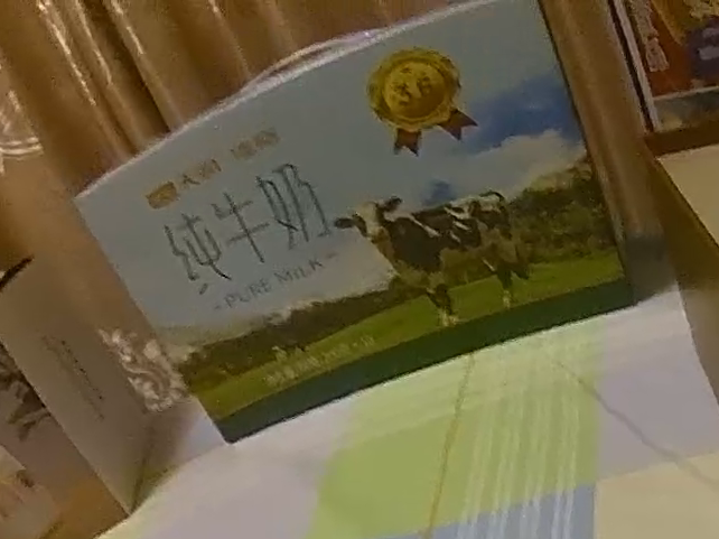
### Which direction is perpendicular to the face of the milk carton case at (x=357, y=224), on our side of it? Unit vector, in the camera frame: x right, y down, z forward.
x=-0.18, y=0.36, z=-0.91

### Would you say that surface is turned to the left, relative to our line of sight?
Yes

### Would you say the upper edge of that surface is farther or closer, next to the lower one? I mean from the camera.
Closer

